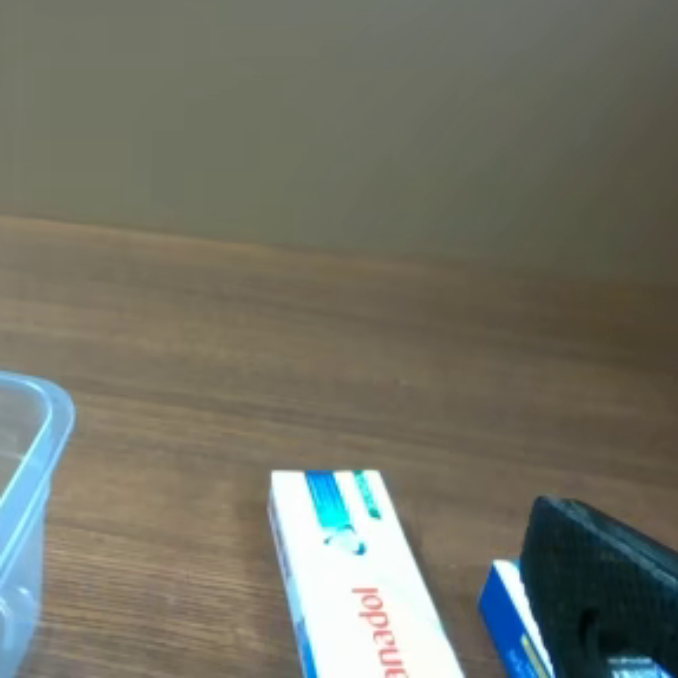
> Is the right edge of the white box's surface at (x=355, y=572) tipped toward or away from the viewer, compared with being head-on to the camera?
away
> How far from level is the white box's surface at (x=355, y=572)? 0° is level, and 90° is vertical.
1 deg
